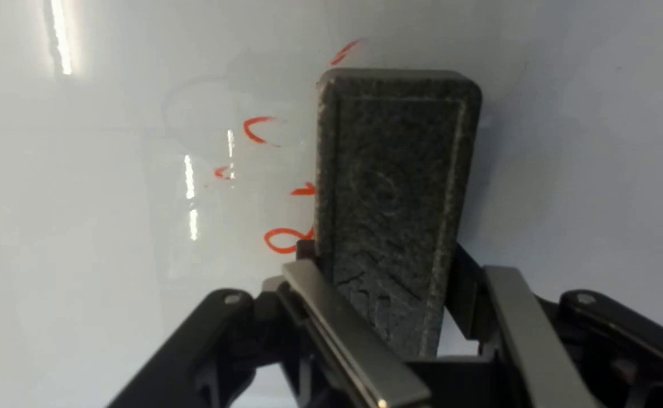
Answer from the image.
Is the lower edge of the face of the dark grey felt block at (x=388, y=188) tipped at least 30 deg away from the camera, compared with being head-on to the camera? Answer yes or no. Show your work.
Normal (right, down, forward): [0.02, 0.31, -0.95]
Result: No.

